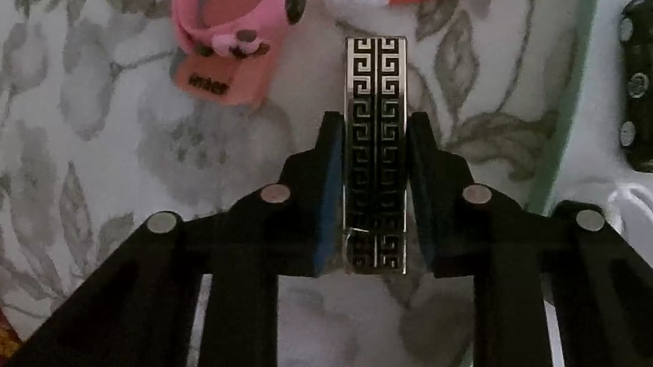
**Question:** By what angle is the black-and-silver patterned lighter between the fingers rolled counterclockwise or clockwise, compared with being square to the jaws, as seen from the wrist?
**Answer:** 1 degree clockwise

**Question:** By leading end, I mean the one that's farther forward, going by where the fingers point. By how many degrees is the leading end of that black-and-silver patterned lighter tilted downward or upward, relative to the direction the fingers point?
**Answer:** 58 degrees upward

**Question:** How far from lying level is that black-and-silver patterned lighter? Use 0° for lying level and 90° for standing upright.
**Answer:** 4 degrees

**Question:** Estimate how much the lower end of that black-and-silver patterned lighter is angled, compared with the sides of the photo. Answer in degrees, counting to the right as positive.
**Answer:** -1

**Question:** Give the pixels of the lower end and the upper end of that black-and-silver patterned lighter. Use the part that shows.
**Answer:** [373, 274] and [376, 35]

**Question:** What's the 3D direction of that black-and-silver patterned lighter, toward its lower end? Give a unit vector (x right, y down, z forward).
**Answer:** x=-0.02, y=0.99, z=0.13

